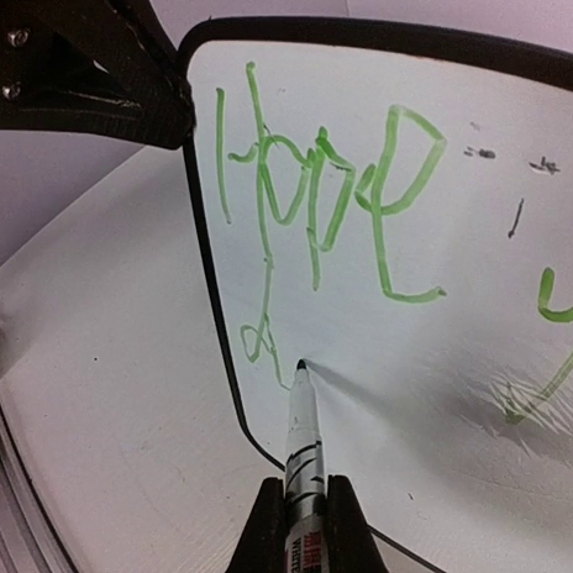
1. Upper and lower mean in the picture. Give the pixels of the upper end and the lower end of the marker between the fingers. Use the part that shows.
column 301, row 359 and column 307, row 572
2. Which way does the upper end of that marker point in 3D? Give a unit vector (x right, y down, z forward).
[0.02, -0.43, 0.90]
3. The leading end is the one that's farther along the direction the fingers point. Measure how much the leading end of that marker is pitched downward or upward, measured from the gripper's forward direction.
Down by 2°.
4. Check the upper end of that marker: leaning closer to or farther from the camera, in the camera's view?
Farther.
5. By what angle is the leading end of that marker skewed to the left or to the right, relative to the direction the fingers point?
Left by 2°.
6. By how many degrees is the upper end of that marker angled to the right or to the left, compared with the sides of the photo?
Left by 2°.
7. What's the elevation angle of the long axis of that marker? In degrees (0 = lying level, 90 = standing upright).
26°.
